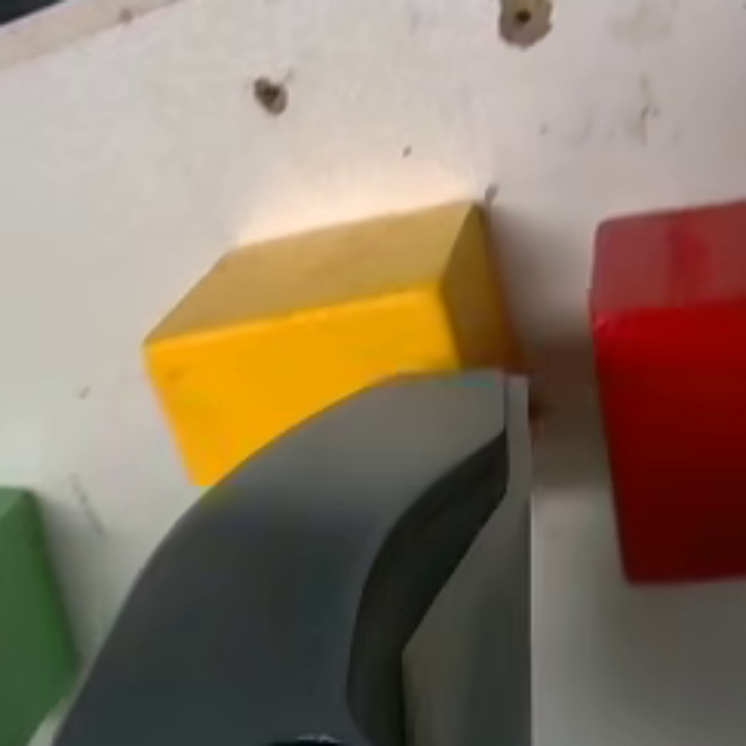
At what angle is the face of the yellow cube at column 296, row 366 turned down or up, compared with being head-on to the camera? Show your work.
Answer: Normal (right, down, forward): [-0.19, 0.36, -0.91]
Result: down by 22 deg
